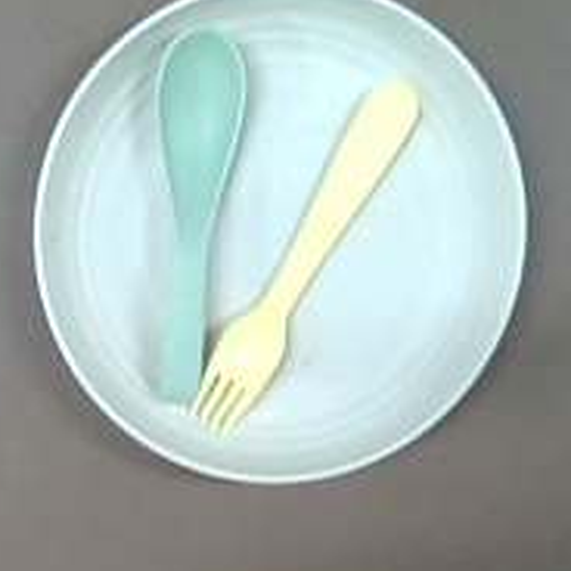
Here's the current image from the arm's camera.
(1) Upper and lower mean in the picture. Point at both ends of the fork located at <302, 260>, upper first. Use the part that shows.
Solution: <407, 82> and <206, 424>
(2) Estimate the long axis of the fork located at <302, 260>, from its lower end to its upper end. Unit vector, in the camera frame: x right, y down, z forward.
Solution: (0.51, -0.86, 0.07)
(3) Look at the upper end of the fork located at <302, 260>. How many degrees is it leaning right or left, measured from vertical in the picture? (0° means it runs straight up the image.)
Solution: 30 degrees right.
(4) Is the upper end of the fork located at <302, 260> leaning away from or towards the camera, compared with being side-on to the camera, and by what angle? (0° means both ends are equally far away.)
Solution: 6 degrees away from the camera.
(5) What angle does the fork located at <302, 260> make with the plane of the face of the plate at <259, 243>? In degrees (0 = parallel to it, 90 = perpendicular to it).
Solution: 1 degree.
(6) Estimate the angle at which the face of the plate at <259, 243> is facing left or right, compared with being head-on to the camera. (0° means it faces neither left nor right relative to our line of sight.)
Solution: 4 degrees right.
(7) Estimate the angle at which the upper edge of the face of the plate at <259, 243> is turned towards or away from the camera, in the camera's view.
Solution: 3 degrees away from the camera.
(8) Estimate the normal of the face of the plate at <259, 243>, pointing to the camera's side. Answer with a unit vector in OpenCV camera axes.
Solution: (0.08, -0.02, -1.00)
